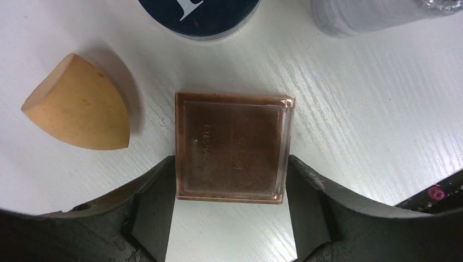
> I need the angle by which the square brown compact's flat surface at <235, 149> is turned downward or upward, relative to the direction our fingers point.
36° up
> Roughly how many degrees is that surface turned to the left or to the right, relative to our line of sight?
1° right
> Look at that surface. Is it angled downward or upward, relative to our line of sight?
down
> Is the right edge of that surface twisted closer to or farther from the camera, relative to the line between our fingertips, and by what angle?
0°
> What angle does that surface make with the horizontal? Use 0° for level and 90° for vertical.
1°
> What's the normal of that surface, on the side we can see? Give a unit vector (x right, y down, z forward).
x=-0.01, y=0.25, z=-0.97
